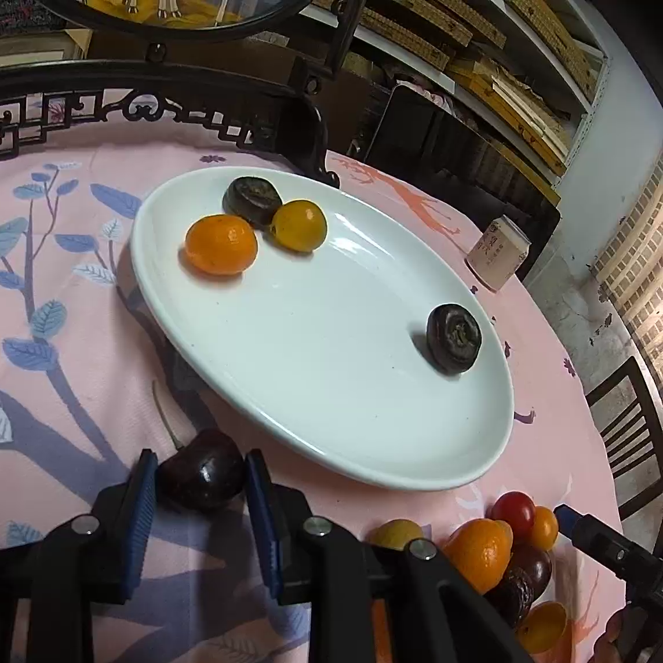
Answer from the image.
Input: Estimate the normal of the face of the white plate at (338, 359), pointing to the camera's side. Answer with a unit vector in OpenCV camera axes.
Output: (0.47, -0.64, -0.60)
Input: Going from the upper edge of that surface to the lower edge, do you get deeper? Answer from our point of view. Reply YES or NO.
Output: NO
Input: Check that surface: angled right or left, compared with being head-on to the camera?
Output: right
